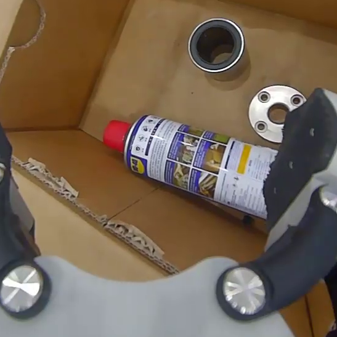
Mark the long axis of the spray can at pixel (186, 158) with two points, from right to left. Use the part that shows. (274, 191) and (106, 128)
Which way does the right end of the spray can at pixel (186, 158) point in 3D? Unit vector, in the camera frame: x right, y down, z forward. x=0.90, y=0.34, z=-0.27
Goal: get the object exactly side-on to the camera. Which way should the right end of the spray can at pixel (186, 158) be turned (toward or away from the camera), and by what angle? turn it 15 degrees away from the camera
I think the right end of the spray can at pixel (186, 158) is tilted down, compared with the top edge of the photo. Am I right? yes
